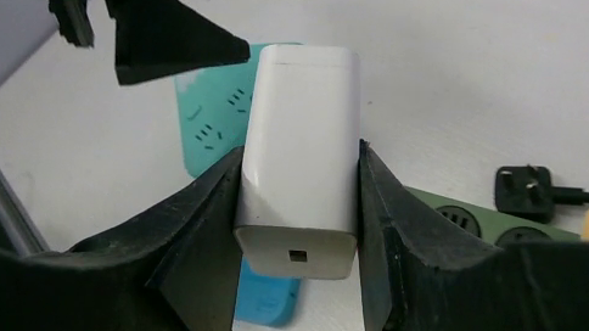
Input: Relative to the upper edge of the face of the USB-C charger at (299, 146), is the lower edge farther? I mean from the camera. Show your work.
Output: Normal (right, down, forward): x=-0.01, y=-0.38, z=-0.93
Result: no
